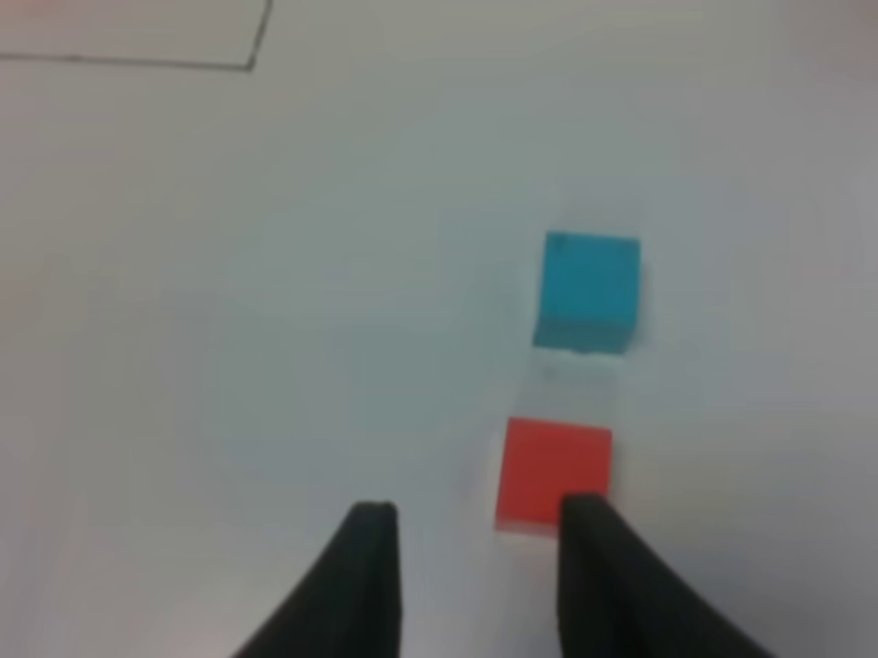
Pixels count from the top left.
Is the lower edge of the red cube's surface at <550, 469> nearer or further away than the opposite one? nearer
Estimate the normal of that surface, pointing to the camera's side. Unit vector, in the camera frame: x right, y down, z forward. [-0.03, -0.30, -0.95]
